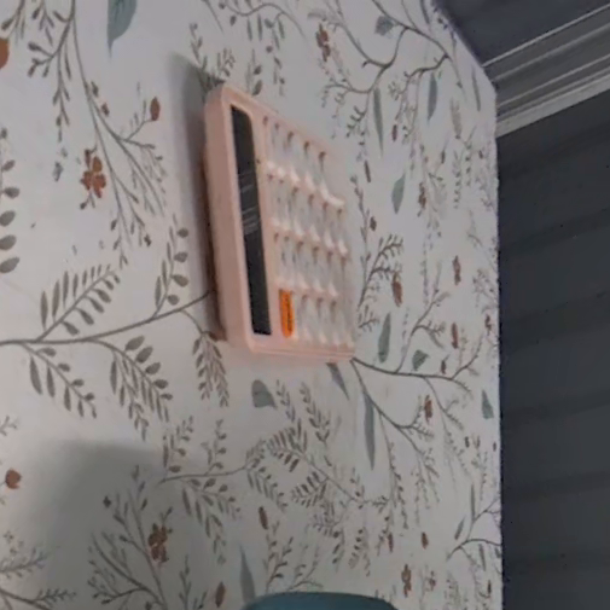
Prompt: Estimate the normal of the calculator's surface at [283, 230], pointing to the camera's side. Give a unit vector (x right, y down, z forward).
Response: (0.92, -0.22, -0.31)

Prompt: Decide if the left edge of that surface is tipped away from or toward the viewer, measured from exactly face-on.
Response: toward

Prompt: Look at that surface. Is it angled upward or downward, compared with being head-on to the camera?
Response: up

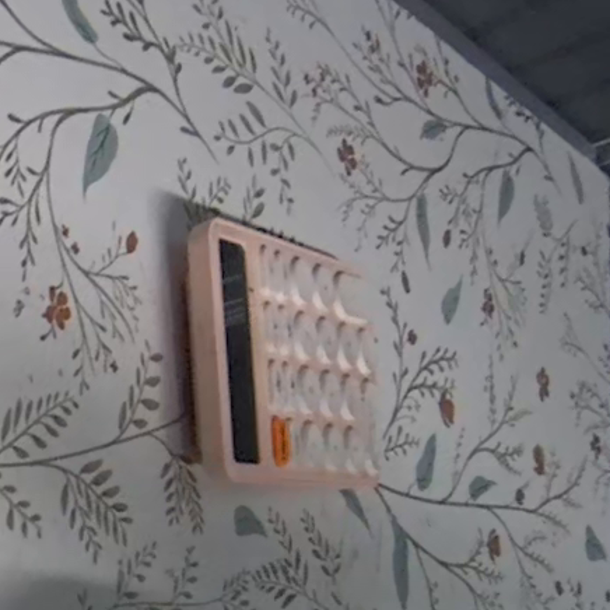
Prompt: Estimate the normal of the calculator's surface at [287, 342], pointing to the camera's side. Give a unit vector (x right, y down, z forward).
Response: (0.92, -0.21, -0.34)

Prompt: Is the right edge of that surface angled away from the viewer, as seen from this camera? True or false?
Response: true

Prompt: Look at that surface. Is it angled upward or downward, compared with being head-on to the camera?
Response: up

